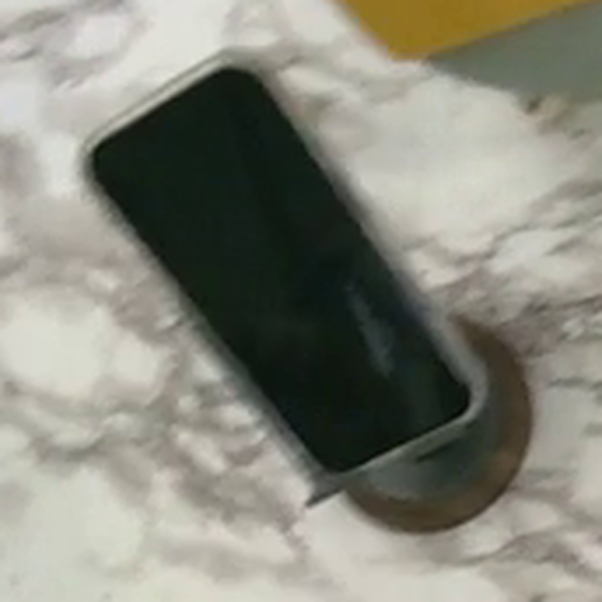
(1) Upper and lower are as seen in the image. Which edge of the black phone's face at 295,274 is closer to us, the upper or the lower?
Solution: The upper edge.
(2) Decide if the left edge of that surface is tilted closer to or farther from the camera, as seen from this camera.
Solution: Farther from the camera.
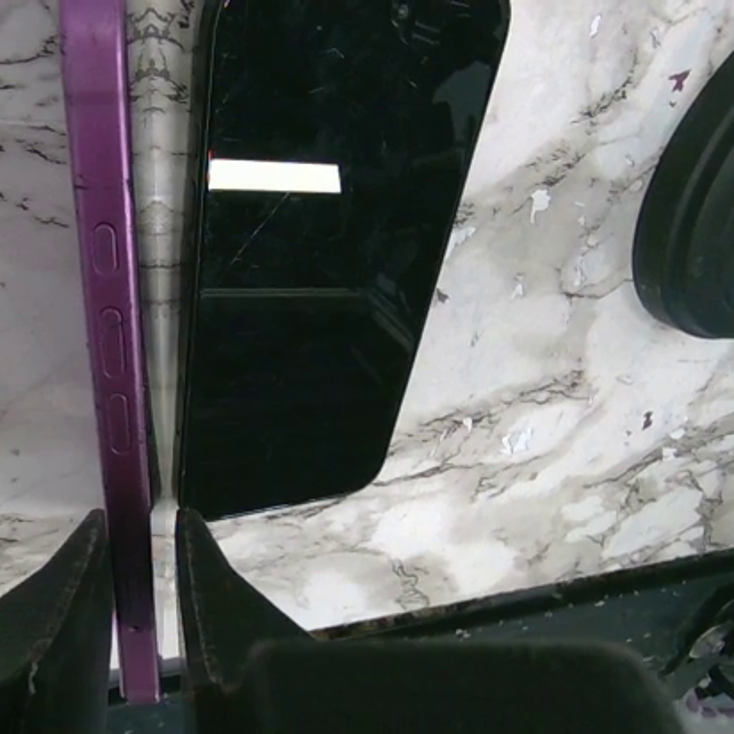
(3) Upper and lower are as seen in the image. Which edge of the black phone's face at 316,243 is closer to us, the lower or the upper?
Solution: The upper edge.
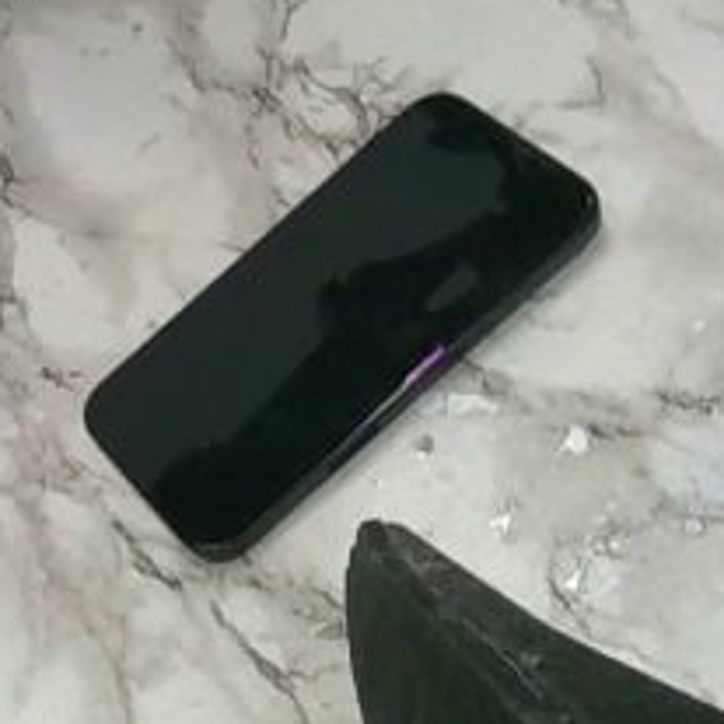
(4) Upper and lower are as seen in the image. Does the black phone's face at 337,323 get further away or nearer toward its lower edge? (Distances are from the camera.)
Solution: Nearer.
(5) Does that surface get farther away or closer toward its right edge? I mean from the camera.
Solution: Closer.
